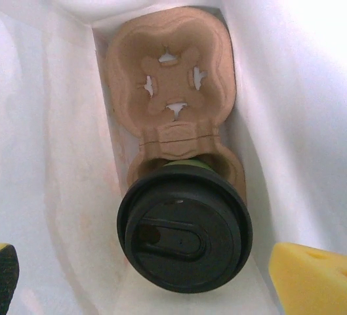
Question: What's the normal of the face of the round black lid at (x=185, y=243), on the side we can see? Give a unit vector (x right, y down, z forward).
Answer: x=-0.04, y=0.19, z=-0.98

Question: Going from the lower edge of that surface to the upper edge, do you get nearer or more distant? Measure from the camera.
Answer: Nearer

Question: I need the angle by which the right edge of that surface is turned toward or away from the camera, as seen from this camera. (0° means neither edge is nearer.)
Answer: 0 deg

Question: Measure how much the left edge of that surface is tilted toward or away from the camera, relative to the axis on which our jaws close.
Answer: 9 deg away

